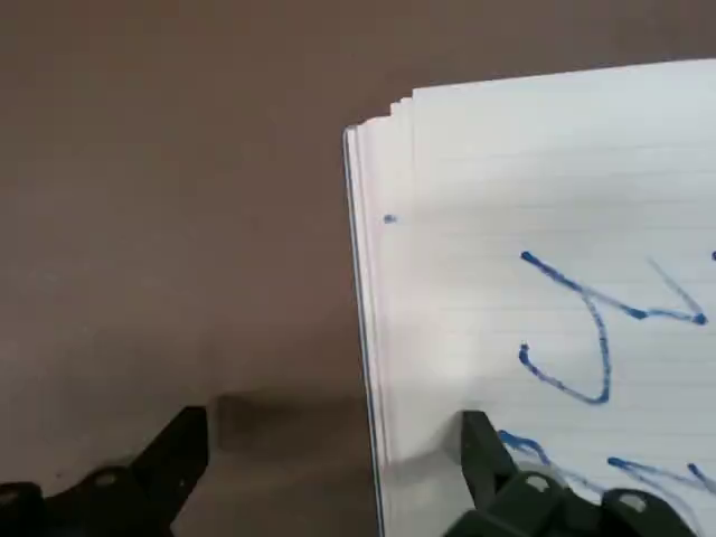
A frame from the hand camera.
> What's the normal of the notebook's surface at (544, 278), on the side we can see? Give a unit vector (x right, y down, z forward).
x=-0.12, y=0.03, z=-0.99
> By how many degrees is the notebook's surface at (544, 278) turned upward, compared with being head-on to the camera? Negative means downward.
-3
